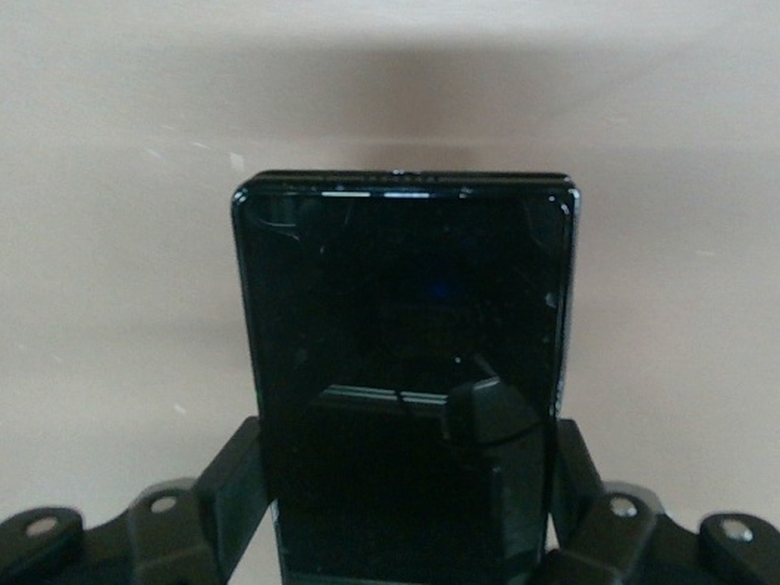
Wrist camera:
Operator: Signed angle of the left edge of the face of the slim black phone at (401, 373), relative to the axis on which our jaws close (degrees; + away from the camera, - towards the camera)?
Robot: 2
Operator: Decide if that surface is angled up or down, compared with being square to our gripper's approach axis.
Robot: down
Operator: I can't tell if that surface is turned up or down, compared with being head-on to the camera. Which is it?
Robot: down
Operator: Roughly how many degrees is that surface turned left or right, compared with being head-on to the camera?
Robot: left by 8 deg
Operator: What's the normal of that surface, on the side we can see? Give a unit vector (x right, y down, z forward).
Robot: [-0.13, 0.41, -0.90]
